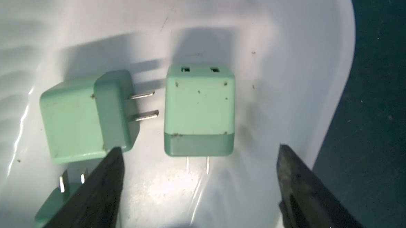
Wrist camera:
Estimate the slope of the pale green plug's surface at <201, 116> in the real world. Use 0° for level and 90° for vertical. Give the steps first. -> Normal (right, down, forward): [0.07, 0.36, -0.93]
Up: [0.11, 0.37, -0.92]
Result: 3°
